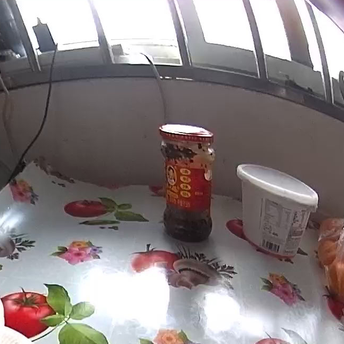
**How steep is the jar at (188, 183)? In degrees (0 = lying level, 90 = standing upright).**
89 degrees

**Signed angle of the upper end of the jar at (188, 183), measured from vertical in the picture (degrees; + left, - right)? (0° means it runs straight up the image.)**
1

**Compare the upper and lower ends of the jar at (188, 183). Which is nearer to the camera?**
the upper end

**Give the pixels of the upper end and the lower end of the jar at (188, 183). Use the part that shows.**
(185, 124) and (187, 241)

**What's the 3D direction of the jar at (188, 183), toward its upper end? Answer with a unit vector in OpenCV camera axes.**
x=0.02, y=-0.97, z=-0.26

